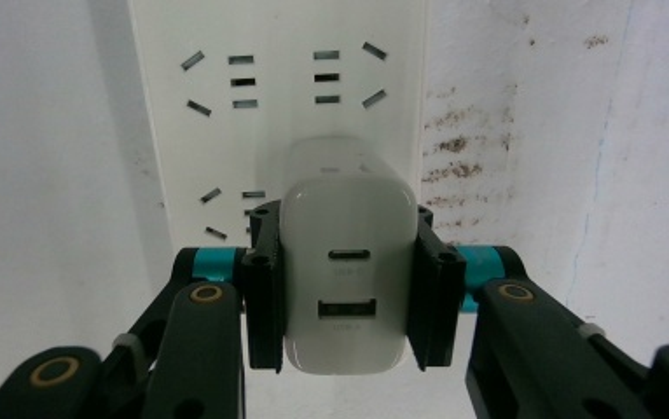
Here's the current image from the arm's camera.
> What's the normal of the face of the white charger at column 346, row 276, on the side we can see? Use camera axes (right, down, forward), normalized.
x=0.12, y=0.29, z=-0.95
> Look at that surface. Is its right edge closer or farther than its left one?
Farther.
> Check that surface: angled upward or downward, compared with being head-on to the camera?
Down.
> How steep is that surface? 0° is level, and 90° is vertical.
4 deg.
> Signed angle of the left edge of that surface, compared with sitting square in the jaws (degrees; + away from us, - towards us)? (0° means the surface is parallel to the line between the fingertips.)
-2
